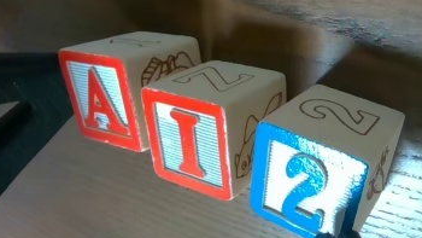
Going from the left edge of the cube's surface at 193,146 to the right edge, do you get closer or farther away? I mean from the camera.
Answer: Closer
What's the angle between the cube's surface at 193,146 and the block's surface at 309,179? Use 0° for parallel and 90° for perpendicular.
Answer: 3°
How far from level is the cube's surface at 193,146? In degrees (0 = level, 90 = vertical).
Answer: 3°
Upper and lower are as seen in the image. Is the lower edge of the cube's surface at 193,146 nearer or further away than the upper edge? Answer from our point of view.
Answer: Further away
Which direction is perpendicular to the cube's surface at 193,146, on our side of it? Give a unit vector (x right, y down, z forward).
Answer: [-0.61, 0.37, -0.70]
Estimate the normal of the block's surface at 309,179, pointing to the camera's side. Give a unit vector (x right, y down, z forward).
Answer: [-0.64, 0.34, -0.69]
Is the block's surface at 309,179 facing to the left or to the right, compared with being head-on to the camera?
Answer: Left
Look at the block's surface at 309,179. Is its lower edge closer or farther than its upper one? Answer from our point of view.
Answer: Farther
